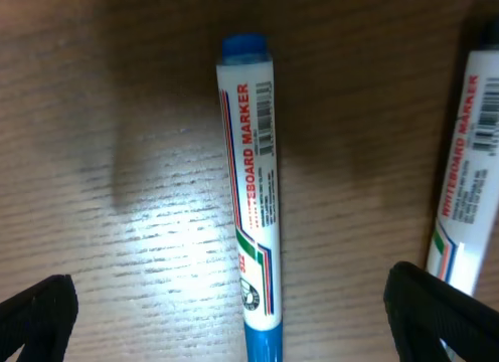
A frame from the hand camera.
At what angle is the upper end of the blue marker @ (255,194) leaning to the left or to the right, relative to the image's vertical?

3 degrees to the left

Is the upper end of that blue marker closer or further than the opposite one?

closer

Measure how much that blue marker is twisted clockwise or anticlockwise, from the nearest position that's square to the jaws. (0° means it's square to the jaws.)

5 degrees anticlockwise

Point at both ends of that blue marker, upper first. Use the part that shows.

(246,34) and (263,361)

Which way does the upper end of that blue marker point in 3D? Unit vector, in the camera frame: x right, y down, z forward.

x=-0.05, y=-0.92, z=-0.38

